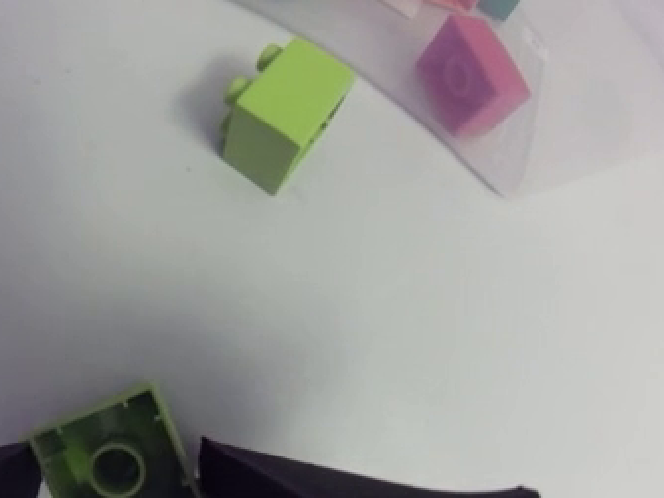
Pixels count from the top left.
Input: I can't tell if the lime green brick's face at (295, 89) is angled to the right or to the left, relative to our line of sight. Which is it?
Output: right
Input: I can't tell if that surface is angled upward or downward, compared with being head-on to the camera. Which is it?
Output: up
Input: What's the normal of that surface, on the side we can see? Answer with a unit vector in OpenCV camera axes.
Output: x=0.36, y=-0.23, z=-0.90
